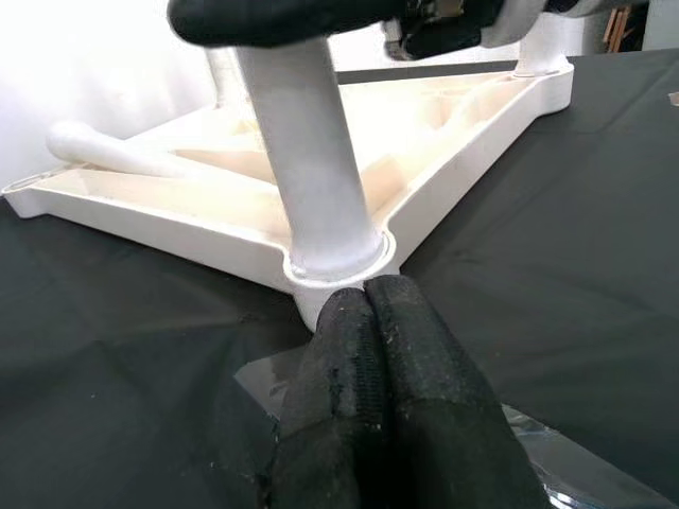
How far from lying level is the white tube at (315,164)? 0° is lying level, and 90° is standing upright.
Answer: 86°
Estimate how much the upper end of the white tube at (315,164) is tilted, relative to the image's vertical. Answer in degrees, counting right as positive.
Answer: -15
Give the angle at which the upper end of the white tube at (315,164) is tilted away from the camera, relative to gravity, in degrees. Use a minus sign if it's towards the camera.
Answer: 4
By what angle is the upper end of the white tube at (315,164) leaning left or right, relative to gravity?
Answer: 1° right
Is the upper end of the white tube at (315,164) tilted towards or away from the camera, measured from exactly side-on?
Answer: towards the camera
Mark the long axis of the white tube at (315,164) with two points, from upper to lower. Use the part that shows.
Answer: (282,36) and (344,278)
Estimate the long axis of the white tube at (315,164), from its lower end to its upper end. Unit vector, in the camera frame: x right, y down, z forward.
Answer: (-0.22, -0.87, -0.45)
